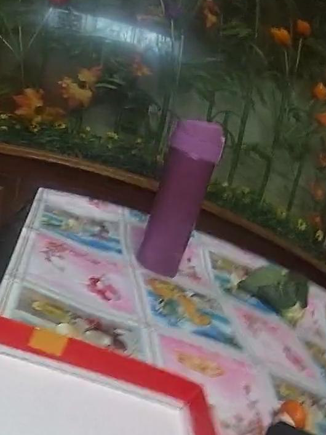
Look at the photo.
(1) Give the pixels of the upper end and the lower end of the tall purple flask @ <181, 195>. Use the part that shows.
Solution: <200, 116> and <156, 273>
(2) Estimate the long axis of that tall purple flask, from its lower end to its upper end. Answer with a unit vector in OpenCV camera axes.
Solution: x=0.32, y=-0.92, z=-0.22
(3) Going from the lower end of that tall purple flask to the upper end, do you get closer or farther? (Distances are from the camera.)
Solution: Closer.
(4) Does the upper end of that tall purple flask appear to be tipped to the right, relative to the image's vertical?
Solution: Yes.
